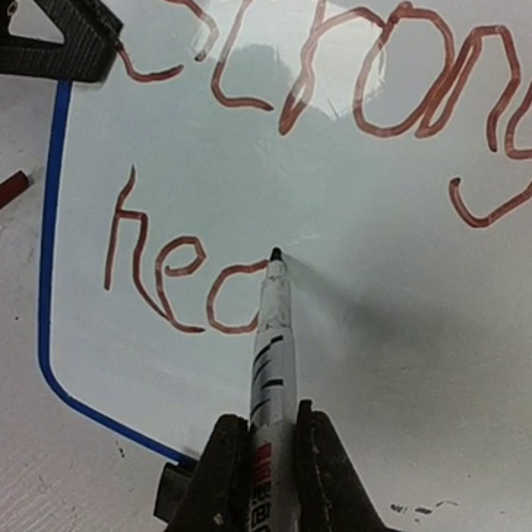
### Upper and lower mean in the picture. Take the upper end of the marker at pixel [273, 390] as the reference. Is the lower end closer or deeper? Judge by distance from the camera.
closer

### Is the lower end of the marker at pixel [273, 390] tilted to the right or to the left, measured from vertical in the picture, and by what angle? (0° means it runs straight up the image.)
0 degrees

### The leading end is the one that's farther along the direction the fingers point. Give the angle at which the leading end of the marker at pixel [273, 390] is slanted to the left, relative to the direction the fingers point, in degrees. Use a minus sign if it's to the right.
-1

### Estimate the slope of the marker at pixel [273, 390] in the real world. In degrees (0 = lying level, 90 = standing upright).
25 degrees

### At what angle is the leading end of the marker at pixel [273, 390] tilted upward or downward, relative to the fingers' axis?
3 degrees down

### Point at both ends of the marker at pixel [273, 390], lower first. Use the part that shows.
[272, 531] and [273, 249]

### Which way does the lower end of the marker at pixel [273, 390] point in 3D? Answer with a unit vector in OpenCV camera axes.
(-0.02, 0.55, -0.84)

